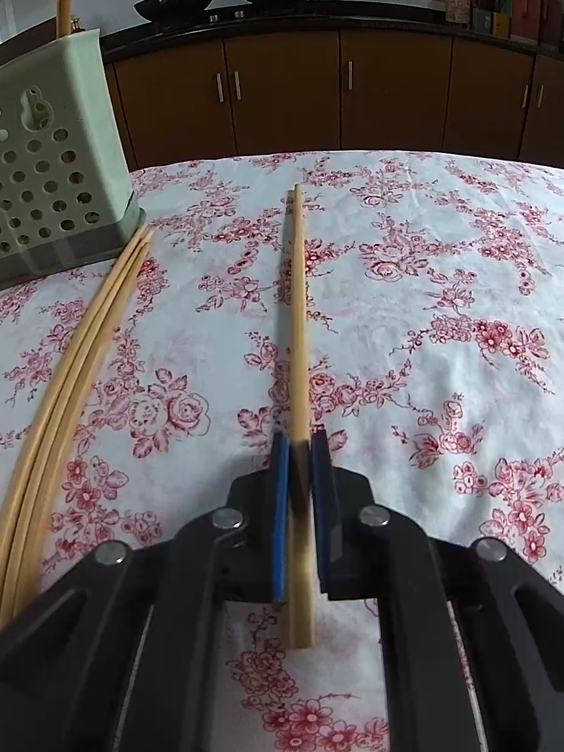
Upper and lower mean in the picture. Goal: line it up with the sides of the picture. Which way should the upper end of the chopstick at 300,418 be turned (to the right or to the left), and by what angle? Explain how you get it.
Ends: upper 297,184; lower 303,648
Result: turn it 1° right
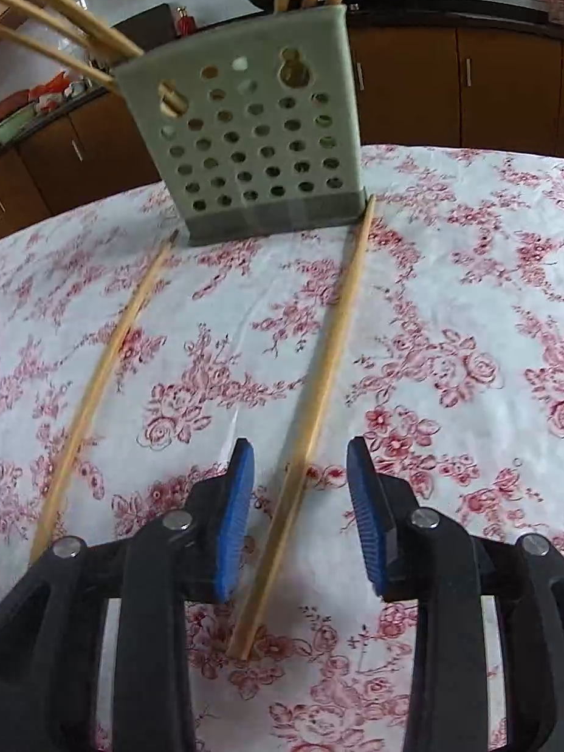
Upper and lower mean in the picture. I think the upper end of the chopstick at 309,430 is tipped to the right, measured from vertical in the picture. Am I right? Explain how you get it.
Ends: upper 373,196; lower 237,659
Result: yes
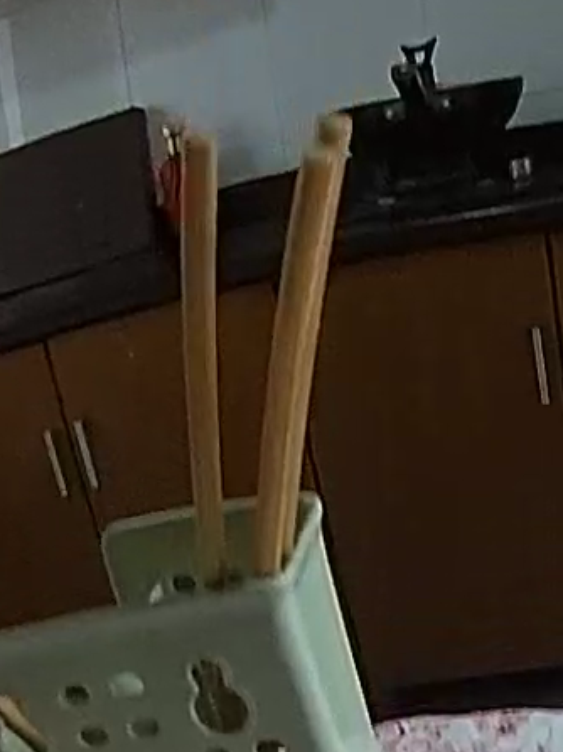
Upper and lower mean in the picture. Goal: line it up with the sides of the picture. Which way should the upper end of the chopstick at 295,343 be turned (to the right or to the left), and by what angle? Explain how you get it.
Ends: upper 333,112; lower 272,578
Result: turn it 7° left
